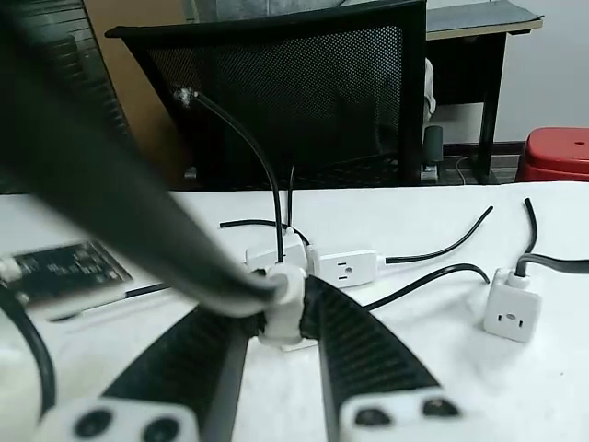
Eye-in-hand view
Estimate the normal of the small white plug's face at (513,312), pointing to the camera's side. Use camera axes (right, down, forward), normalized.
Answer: x=-0.54, y=0.55, z=-0.63
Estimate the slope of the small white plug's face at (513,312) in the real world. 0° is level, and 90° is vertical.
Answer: 88°
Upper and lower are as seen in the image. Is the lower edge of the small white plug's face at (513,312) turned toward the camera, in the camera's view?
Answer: No
